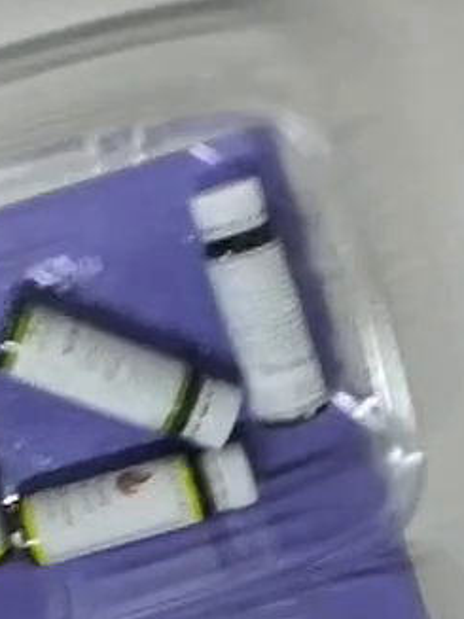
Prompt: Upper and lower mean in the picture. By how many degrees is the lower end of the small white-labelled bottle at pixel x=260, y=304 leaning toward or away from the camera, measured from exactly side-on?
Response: away by 8°

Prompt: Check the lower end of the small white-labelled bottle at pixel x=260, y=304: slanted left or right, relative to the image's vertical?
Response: right

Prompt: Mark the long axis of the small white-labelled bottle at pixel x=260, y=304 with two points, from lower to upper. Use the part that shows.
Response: x=296, y=421 and x=222, y=183

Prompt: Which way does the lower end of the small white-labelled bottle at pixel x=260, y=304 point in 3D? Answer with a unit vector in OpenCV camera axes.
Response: x=0.30, y=0.95, z=0.13

